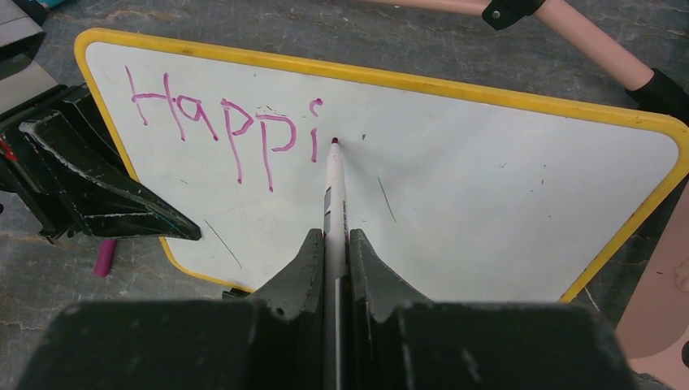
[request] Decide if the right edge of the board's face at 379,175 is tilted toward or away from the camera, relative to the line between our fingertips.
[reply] toward the camera
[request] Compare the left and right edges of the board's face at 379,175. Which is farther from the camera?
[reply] the left edge
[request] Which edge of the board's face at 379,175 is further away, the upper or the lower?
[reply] the lower edge
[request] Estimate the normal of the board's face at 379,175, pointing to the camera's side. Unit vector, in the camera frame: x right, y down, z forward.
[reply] x=-0.25, y=0.64, z=-0.73
